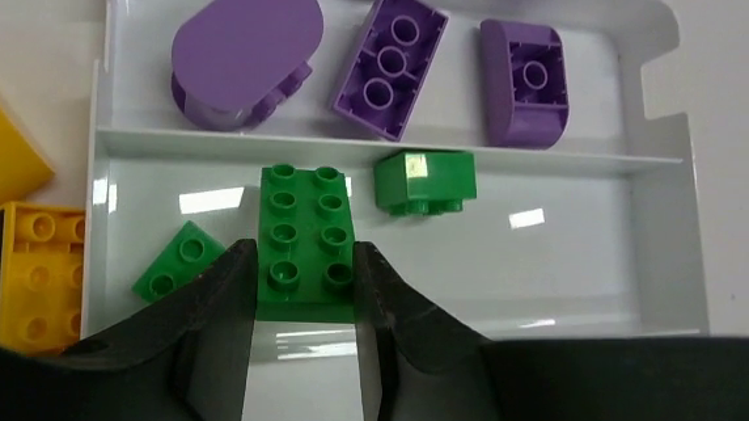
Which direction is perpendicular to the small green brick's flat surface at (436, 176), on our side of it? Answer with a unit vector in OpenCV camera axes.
[0.35, -0.06, -0.94]
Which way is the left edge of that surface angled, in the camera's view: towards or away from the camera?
towards
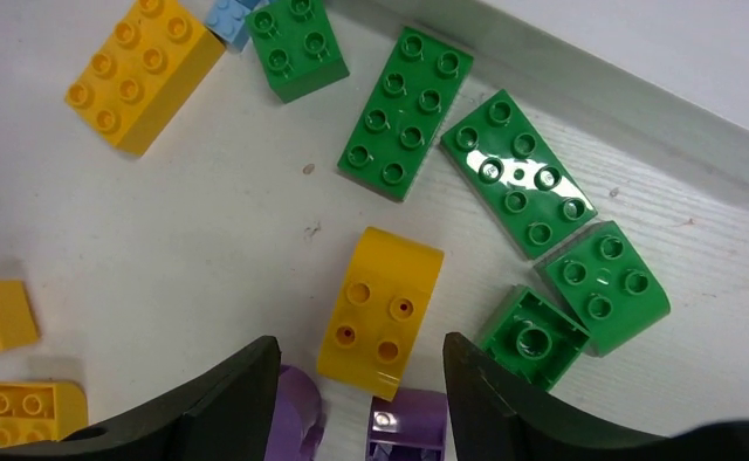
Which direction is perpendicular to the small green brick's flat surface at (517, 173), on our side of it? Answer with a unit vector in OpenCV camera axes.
[-0.12, -0.05, -0.99]
